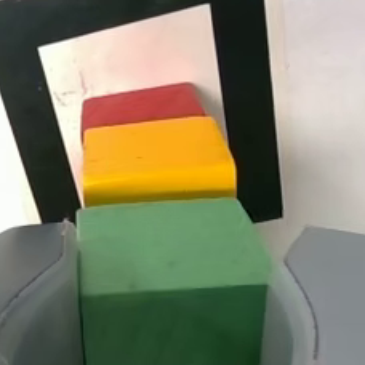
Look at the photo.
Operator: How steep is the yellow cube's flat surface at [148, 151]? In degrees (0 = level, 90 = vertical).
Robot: 90°.
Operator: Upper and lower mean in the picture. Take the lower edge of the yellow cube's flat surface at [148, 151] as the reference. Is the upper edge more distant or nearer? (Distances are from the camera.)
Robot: More distant.
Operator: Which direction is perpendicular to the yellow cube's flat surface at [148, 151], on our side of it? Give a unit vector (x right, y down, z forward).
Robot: x=-0.05, y=-0.91, z=-0.40
